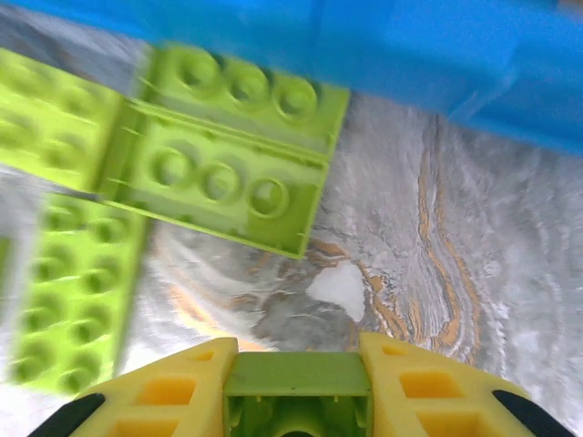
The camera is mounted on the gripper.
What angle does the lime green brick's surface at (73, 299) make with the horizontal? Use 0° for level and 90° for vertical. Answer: 1 deg.
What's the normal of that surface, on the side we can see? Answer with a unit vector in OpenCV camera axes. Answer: (0.01, 0.00, -1.00)
